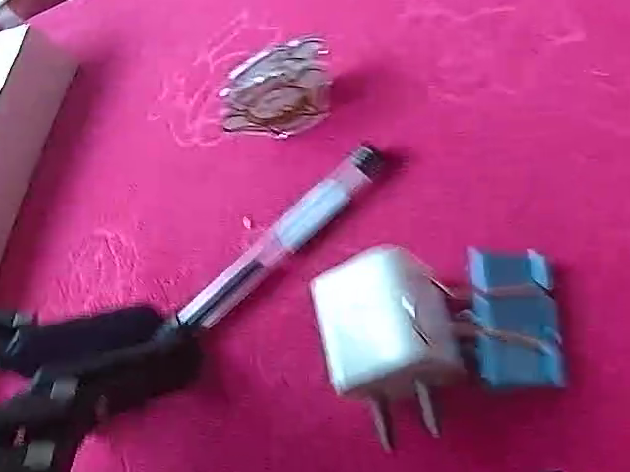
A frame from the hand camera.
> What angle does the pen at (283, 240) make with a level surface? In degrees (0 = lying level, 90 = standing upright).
1 deg
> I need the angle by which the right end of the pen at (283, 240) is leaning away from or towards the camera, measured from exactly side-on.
towards by 14 deg
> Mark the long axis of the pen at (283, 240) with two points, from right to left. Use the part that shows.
(381, 151) and (186, 331)
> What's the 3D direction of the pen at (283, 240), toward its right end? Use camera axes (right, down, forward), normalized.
x=0.73, y=-0.66, z=-0.18
